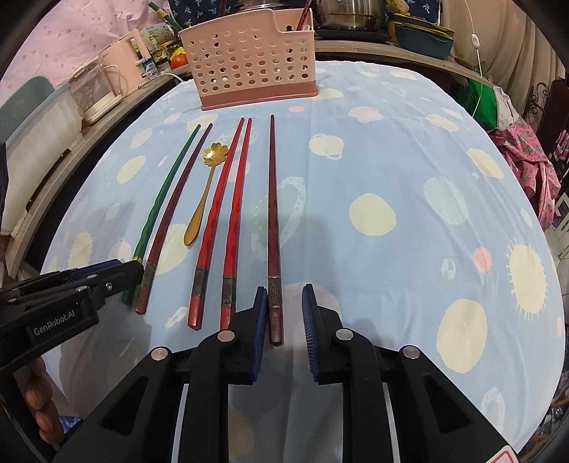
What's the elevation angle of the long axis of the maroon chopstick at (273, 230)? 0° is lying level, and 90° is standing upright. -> 0 degrees.
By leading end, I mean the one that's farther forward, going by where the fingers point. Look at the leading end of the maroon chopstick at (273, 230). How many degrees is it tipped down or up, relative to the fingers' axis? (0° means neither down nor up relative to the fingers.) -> Up by 44 degrees.
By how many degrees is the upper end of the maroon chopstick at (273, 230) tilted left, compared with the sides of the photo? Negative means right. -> 1
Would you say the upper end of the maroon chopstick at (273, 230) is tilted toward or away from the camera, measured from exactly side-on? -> Away.
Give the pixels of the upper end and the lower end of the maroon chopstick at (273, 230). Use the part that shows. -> (272, 115) and (276, 346)
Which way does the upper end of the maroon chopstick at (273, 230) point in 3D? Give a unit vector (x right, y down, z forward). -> [-0.04, -0.83, 0.55]
